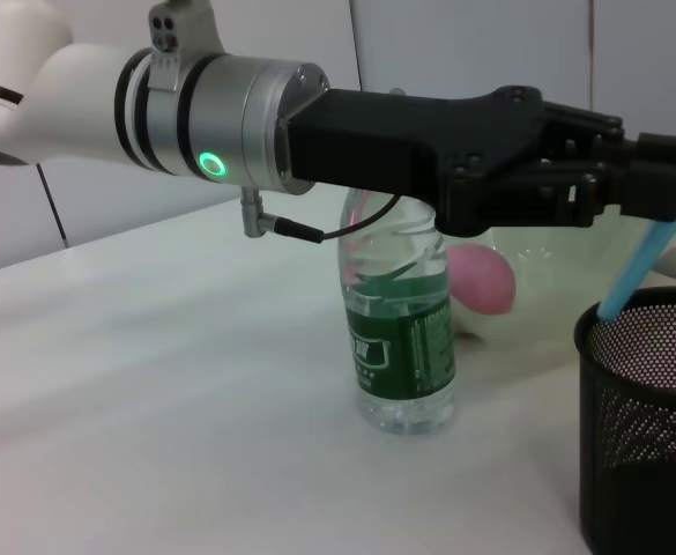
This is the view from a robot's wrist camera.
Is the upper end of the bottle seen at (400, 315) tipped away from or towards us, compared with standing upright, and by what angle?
Away by 4°
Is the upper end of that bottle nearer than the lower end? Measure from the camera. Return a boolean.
True
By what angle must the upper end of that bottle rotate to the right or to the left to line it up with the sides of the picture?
Turn it right by 5°
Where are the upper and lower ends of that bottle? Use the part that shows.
(389, 199) and (411, 434)
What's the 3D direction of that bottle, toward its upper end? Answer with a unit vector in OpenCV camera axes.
[-0.11, -0.93, -0.36]
